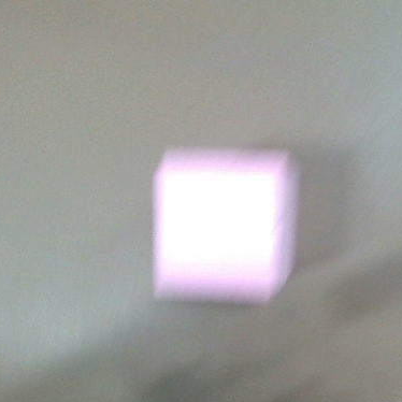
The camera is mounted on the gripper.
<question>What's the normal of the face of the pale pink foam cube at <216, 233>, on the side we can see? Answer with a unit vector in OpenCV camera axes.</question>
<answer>(-0.31, -0.03, -0.95)</answer>
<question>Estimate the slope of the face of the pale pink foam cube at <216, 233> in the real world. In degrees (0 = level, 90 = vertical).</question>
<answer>2 degrees</answer>
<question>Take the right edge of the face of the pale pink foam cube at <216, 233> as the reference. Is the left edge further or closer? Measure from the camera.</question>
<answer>Further</answer>
